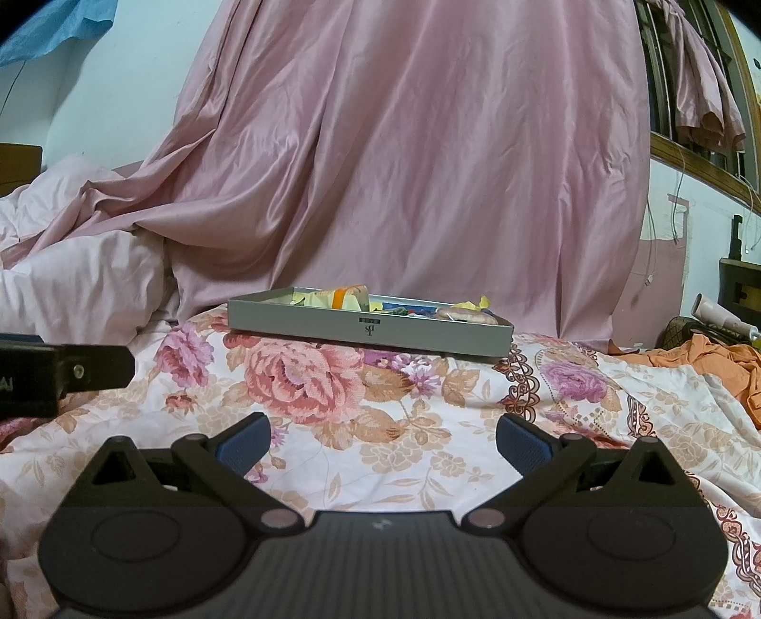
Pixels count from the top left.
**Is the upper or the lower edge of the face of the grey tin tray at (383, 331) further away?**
the lower edge

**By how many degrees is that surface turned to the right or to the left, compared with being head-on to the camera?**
to the left by 6 degrees

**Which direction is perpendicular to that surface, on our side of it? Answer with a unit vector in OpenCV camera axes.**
x=-0.10, y=0.26, z=-0.96

